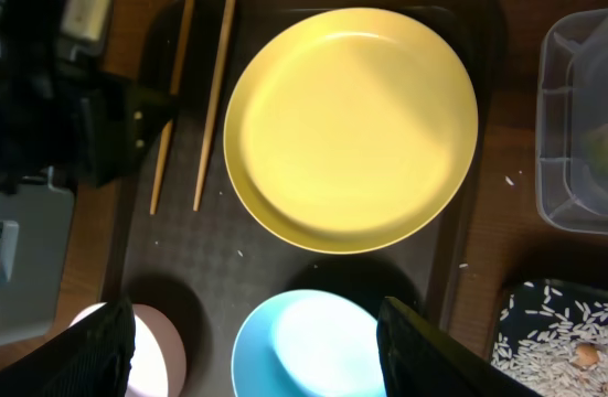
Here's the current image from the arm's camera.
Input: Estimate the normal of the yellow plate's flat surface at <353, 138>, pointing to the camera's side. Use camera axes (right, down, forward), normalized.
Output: [-0.25, -0.04, -0.97]
